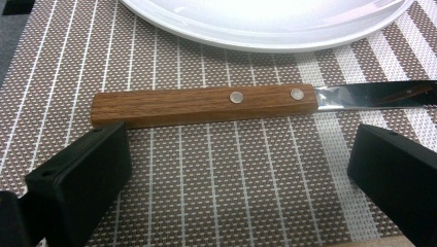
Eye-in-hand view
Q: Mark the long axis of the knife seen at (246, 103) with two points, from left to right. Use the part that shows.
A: (90, 114) and (436, 89)
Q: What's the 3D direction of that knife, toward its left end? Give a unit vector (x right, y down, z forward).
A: (-0.99, 0.08, -0.14)
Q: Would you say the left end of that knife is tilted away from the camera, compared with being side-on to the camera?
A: No.
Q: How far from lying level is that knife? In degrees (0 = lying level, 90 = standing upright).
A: 4 degrees.
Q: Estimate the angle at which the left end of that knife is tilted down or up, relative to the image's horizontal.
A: Down by 4 degrees.
